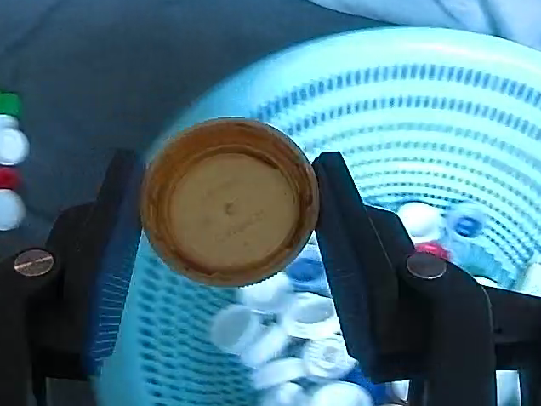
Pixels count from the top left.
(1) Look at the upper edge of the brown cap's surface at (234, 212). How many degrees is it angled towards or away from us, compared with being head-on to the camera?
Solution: 6 deg away from us
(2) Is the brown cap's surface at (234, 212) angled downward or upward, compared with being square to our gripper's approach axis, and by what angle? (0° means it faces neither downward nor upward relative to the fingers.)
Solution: 41 deg upward
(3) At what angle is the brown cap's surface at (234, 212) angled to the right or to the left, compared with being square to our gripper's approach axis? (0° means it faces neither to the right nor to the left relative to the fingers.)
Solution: 6 deg to the left
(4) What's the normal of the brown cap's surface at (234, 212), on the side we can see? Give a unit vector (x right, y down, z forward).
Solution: [0.02, -0.13, -0.99]
